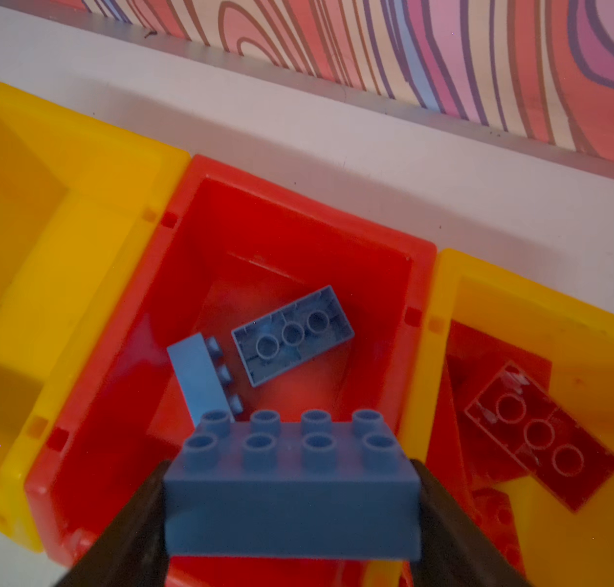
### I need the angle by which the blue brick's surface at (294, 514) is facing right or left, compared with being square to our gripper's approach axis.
left by 2 degrees

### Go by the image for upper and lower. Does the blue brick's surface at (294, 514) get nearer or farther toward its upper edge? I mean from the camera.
nearer

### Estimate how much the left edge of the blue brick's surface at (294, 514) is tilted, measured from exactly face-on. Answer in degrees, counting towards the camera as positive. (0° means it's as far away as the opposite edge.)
1

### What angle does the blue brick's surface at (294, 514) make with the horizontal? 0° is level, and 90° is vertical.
24 degrees

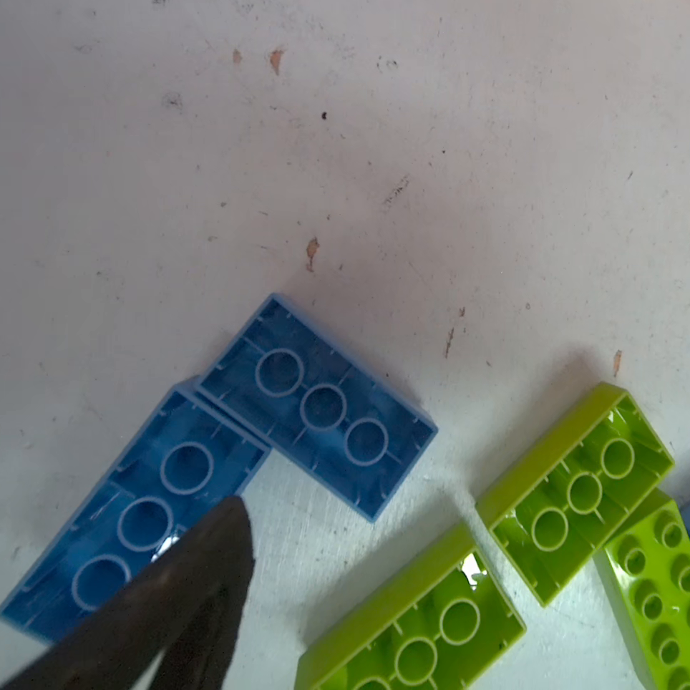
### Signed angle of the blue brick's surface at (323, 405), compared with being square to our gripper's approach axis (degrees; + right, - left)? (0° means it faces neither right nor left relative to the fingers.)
19

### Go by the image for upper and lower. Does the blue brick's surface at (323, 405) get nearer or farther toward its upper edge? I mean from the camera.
nearer

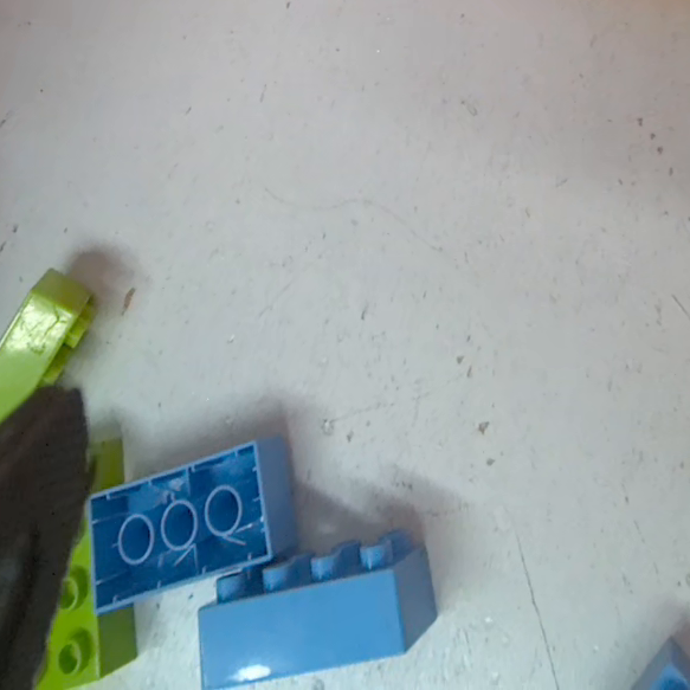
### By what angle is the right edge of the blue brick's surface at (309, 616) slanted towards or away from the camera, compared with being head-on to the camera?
towards by 26 degrees

